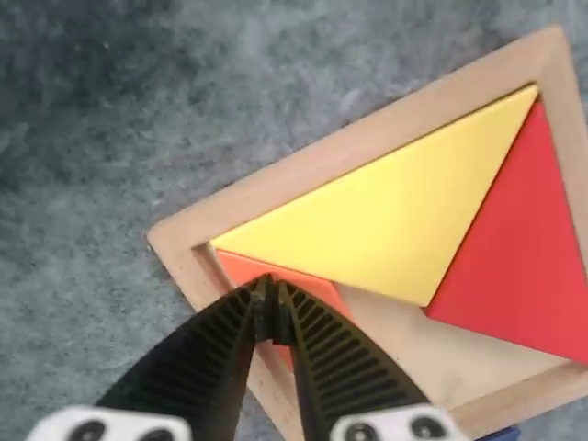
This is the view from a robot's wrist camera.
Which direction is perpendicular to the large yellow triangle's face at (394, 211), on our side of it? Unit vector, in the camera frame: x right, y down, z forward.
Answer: x=0.07, y=0.39, z=-0.92
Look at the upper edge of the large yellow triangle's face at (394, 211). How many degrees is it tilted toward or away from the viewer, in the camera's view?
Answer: 23 deg toward
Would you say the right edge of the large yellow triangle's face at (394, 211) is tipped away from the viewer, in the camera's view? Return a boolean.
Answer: true
